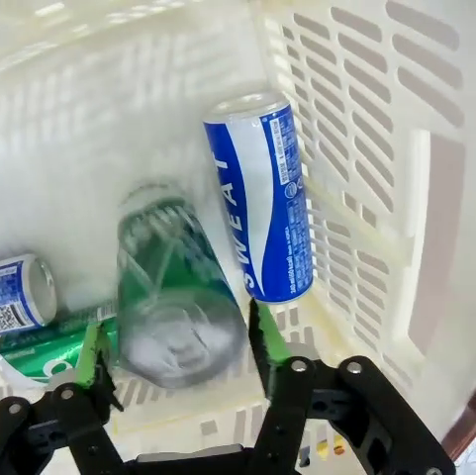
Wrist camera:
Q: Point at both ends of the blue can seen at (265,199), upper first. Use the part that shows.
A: (240,96) and (285,302)
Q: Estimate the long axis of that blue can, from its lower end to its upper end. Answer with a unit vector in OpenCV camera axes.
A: x=-0.22, y=-0.86, z=-0.47
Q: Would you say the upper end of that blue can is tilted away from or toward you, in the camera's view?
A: toward
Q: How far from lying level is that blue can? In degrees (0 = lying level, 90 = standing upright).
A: 3 degrees
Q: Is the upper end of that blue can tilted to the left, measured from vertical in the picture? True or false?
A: true
